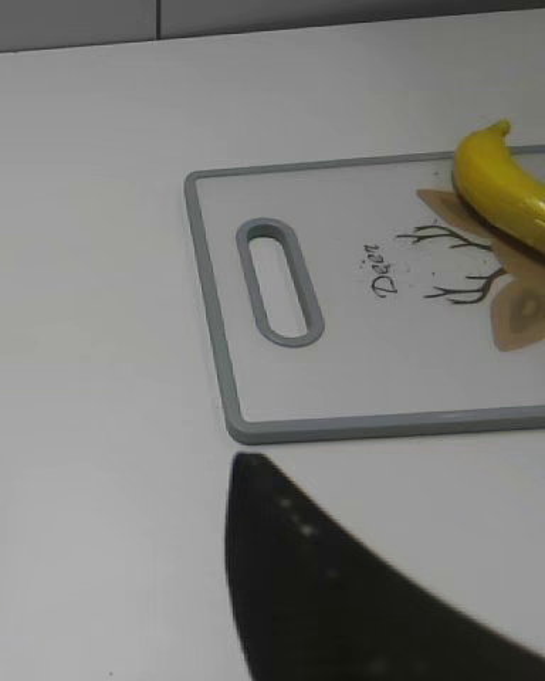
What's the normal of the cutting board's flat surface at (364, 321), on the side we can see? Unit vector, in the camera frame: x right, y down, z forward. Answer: (0.13, -0.62, -0.78)
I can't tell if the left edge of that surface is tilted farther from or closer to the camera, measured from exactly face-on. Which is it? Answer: Closer to the camera
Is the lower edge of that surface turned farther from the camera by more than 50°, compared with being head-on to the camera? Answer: No
